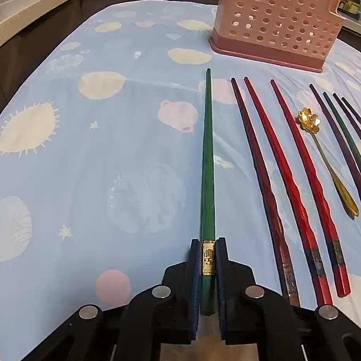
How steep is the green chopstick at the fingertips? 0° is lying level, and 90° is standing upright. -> 2°
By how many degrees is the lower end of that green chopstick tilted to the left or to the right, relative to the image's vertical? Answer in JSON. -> {"direction": "none", "degrees": 0}
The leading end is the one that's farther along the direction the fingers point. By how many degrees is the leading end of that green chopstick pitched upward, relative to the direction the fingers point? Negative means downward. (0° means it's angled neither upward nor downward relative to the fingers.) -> 37
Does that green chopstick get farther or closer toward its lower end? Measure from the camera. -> closer
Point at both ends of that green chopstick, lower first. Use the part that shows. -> (x=208, y=315) and (x=208, y=68)
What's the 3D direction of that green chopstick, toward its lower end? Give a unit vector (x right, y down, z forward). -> (-0.07, 0.79, -0.61)
